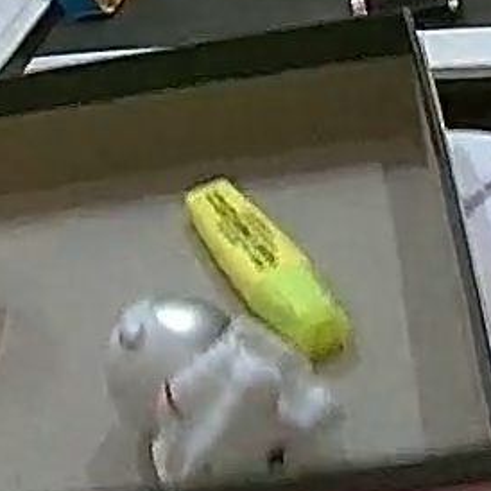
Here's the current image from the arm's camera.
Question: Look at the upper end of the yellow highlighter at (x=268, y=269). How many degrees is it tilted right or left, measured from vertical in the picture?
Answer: left by 40°

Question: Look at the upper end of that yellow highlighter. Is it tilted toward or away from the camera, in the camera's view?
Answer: away

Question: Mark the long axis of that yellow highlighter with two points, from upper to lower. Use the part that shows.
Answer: (x=197, y=185) and (x=338, y=354)

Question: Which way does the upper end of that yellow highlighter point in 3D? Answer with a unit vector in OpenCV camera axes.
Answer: [-0.39, -0.47, 0.79]

